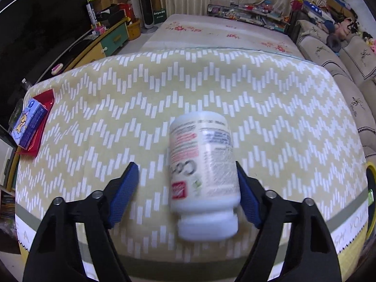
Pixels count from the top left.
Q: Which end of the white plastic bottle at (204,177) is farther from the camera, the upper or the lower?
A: The upper end
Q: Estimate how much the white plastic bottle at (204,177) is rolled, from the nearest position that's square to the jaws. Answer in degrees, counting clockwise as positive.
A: -7
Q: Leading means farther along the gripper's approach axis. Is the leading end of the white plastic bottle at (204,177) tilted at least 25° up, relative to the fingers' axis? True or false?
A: True
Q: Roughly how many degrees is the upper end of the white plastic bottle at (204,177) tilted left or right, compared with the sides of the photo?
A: 7° left
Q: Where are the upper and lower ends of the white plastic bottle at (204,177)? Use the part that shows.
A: (194,111) and (211,241)
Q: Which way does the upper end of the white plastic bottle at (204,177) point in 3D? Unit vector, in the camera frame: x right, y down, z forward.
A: x=-0.11, y=-0.91, z=0.39
